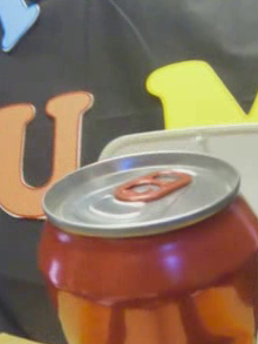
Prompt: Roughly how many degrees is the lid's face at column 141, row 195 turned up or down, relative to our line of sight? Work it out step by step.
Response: Normal (right, down, forward): [-0.17, -0.91, -0.37]
Result: Up by 63°.

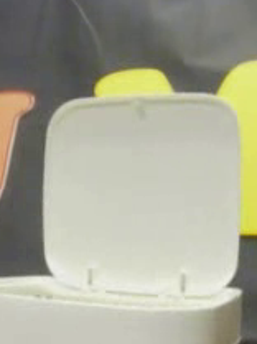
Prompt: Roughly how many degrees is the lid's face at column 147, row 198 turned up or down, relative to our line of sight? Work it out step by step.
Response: Normal (right, down, forward): [-0.34, -0.14, -0.93]
Result: Up by 5°.

